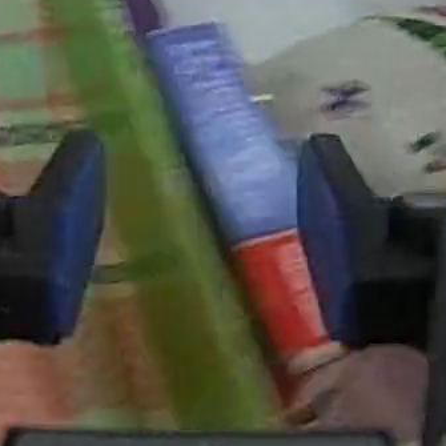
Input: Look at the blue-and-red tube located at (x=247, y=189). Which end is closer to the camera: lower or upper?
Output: The lower end.
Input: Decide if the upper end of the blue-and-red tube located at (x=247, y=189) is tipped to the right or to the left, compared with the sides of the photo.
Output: To the left.
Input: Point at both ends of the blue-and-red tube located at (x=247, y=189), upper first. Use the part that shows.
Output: (x=184, y=18) and (x=310, y=359)
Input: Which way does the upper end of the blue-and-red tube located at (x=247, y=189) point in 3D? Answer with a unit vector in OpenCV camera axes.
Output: [-0.28, -0.82, 0.50]
